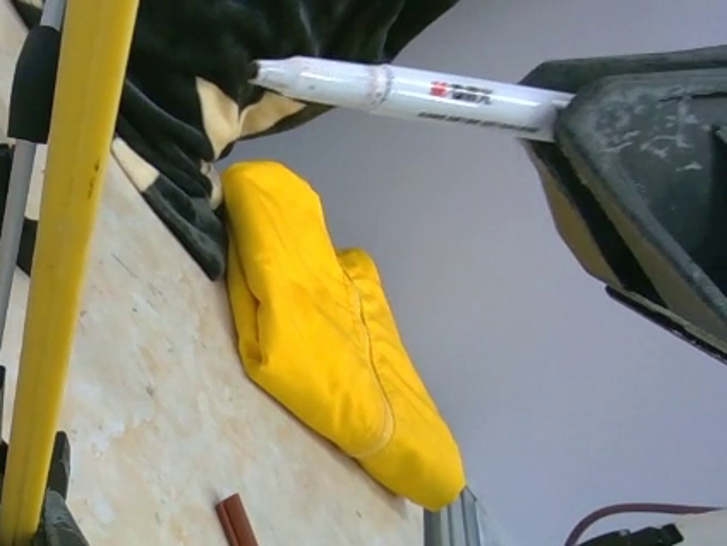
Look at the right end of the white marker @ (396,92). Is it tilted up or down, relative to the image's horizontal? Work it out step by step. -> Ends: right (563,116); left (249,71)
Result: Down.
